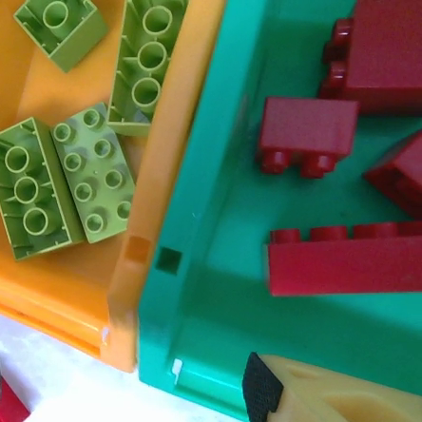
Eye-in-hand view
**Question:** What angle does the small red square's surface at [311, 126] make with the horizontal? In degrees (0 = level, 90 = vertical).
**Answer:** 1°

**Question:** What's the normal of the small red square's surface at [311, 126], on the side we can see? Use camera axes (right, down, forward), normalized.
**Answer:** (-0.09, -0.03, -1.00)

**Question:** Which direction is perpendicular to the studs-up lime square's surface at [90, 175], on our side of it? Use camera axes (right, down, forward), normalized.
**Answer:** (-0.01, -0.10, -1.00)

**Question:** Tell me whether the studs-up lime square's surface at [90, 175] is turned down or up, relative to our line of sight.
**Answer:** up

